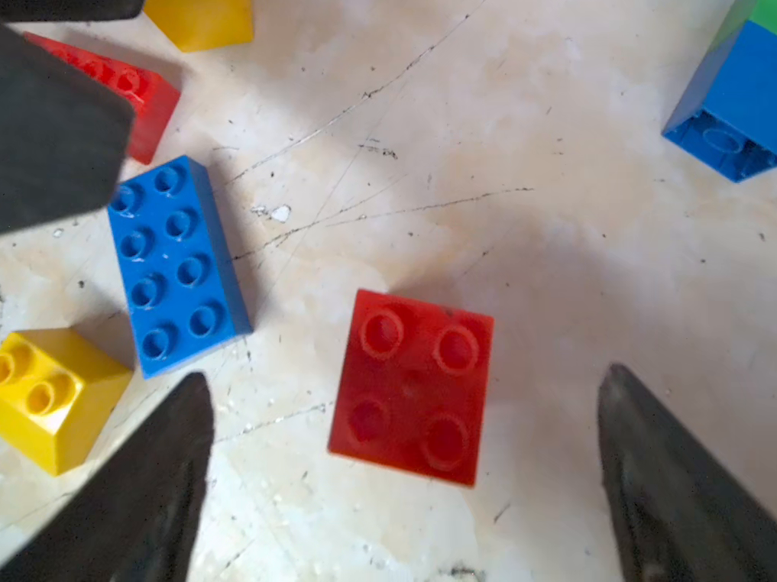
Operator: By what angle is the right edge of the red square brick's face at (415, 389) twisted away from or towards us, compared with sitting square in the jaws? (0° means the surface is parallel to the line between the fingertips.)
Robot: Towards us by 4 degrees
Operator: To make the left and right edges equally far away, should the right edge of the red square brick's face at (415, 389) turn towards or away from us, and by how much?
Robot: Turn it away from us by 2 degrees
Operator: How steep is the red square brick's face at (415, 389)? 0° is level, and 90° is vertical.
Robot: 2 degrees
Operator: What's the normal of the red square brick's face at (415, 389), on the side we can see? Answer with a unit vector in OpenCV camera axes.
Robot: (-0.08, -0.02, -1.00)
